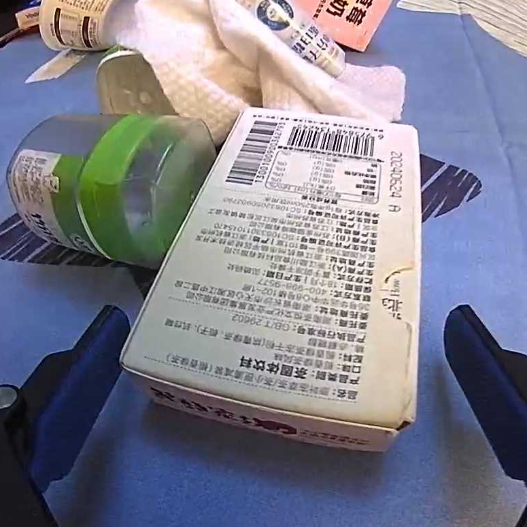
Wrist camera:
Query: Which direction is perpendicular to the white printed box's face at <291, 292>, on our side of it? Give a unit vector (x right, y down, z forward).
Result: [-0.07, -0.59, -0.80]
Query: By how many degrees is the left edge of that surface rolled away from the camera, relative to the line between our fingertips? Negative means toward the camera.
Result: 2
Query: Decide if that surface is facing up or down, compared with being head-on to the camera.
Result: Up.
